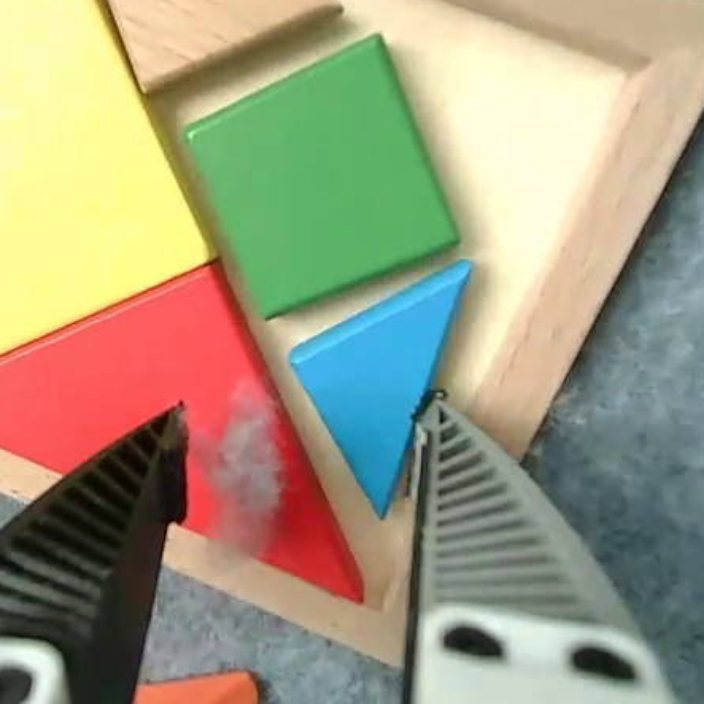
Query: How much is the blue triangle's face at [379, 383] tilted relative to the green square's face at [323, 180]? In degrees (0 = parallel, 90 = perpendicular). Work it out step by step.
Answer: Normal (right, down, forward): [-0.04, 0.28, -0.96]
Other normal: [-0.02, 0.26, -0.97]
Result: 1 deg.
